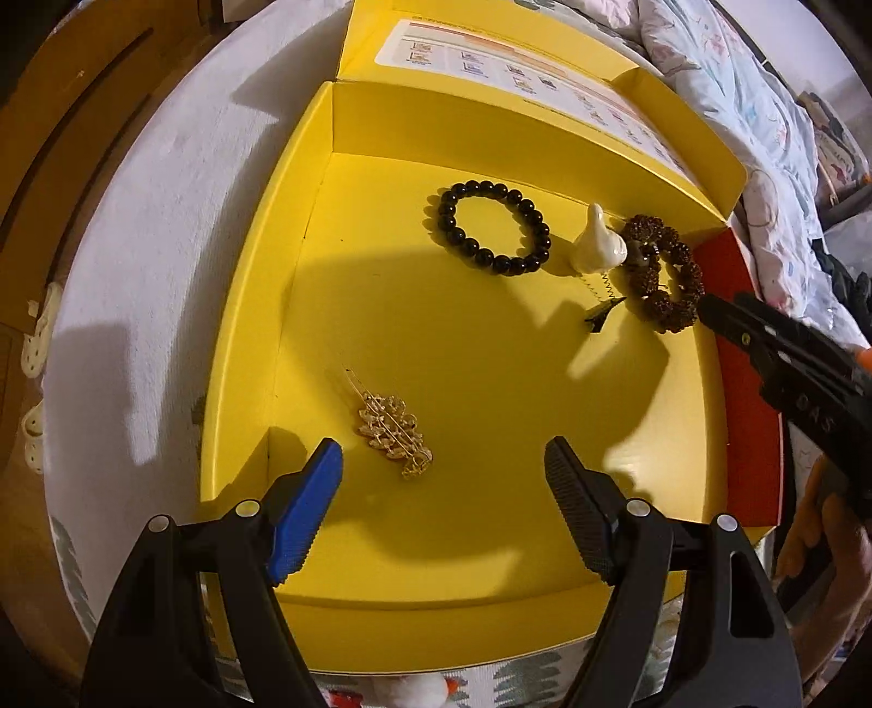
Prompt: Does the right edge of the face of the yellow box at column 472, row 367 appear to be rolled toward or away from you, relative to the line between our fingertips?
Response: away

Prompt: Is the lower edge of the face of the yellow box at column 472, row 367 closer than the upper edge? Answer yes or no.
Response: yes

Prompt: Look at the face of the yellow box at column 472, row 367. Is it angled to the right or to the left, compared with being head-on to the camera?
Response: right

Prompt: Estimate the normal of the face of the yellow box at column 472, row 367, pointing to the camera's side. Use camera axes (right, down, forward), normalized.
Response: (0.21, -0.26, -0.94)

